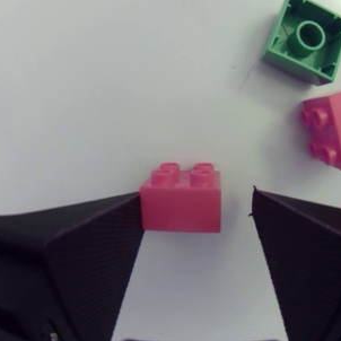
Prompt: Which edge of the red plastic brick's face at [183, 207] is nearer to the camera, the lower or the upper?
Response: the upper edge

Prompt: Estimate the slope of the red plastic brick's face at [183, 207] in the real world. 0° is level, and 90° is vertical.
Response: 1 degree

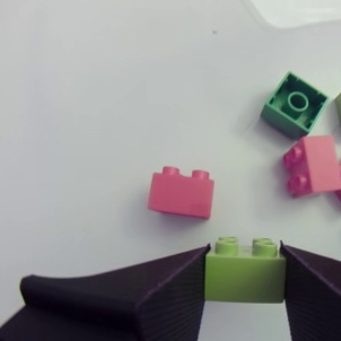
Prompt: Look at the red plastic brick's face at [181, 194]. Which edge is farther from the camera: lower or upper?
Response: the upper edge

